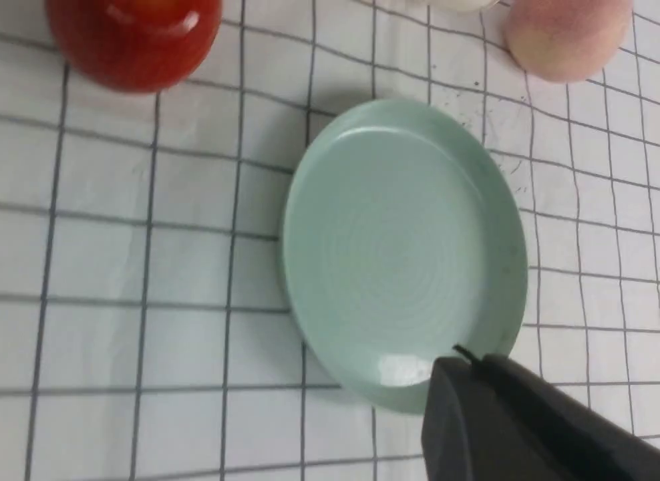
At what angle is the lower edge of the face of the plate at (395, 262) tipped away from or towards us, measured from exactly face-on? 11° towards us
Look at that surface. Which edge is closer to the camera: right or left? the left edge
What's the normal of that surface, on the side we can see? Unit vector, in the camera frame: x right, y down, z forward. [0.55, -0.18, -0.82]
